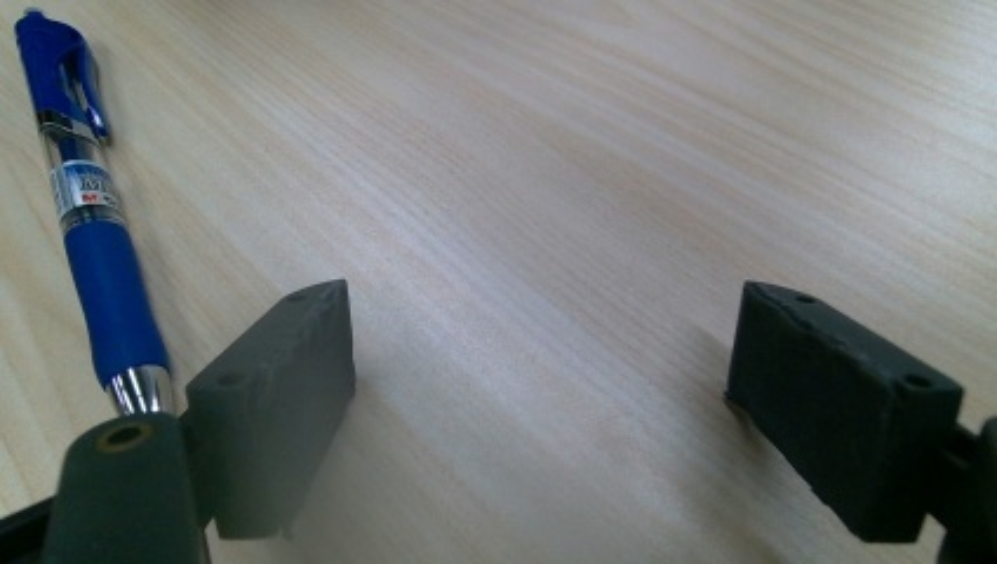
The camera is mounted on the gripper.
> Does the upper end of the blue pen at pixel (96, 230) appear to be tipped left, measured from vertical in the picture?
Yep.
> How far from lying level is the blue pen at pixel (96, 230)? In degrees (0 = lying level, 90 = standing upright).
1°.
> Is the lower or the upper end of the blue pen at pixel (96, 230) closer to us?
Lower.
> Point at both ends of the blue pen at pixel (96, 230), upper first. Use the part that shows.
(39, 10) and (142, 418)
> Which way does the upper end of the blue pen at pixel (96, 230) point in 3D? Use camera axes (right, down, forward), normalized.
x=-0.50, y=-0.77, z=0.40
